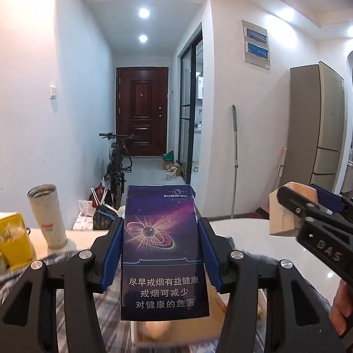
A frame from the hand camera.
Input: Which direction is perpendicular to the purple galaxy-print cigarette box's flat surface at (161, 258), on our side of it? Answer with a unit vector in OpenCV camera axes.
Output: (0.12, -0.68, -0.72)
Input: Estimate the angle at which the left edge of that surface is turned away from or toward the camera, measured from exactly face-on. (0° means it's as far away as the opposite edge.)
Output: Toward the camera by 3°.
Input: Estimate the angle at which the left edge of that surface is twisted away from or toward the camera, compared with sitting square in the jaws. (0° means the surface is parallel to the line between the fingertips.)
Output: Toward the camera by 2°.
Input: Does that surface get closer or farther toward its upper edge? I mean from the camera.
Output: Farther.
